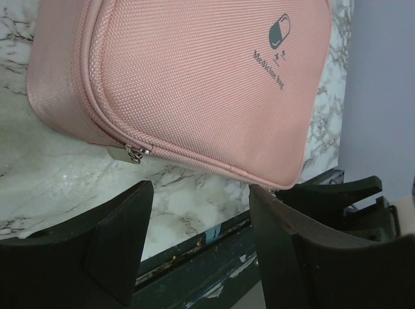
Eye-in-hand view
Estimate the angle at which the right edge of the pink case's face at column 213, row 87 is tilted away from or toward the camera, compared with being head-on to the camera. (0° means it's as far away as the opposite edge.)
Away by 47°.
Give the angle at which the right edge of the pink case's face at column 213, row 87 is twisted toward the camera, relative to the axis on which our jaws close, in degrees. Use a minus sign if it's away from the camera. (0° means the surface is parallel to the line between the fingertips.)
-46
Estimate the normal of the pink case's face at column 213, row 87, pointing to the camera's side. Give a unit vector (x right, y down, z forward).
(0.71, 0.19, -0.68)
